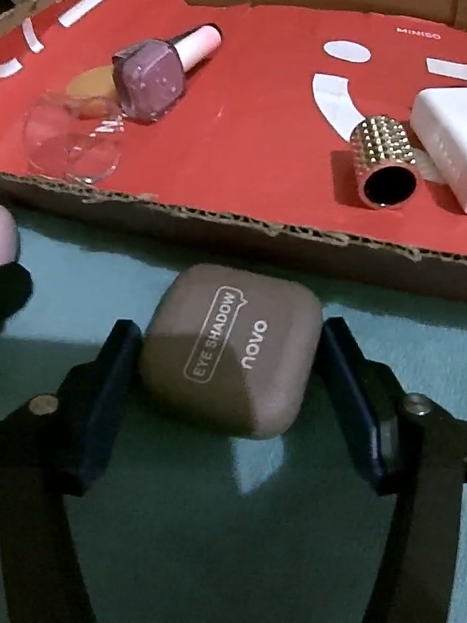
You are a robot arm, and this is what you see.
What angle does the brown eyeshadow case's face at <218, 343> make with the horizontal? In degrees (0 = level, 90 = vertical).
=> 2°
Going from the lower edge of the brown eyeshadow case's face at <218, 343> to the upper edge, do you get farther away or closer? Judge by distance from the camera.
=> Farther away
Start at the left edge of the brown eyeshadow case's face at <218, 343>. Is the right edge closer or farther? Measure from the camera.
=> Closer
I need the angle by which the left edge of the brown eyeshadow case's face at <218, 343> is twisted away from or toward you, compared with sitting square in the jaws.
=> 6° away
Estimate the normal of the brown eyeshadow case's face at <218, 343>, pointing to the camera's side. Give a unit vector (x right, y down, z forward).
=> [-0.10, -0.43, -0.90]
